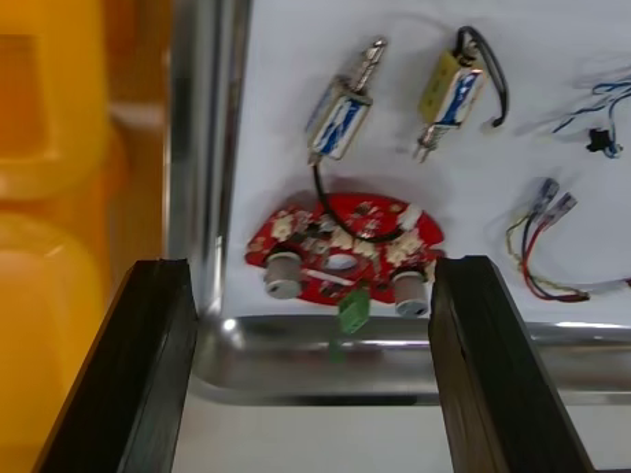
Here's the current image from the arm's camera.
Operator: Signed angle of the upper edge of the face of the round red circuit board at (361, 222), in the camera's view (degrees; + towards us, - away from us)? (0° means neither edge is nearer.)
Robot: 54
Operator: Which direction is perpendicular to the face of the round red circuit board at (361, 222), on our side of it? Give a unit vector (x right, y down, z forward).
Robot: (0.01, 0.82, -0.57)
